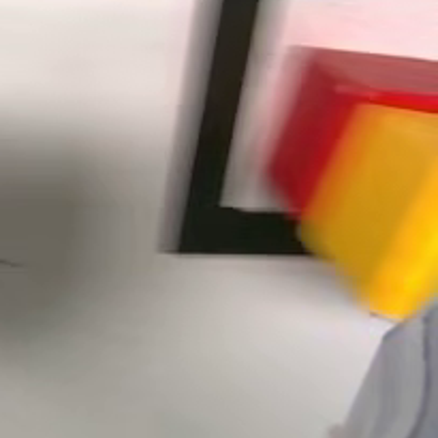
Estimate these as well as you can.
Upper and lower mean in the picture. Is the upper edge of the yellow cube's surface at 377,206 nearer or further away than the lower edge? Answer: Further away
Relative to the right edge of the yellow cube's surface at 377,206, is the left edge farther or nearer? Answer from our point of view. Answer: Farther
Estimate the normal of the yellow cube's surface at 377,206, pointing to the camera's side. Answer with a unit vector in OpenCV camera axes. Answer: x=-0.91, y=-0.13, z=-0.41
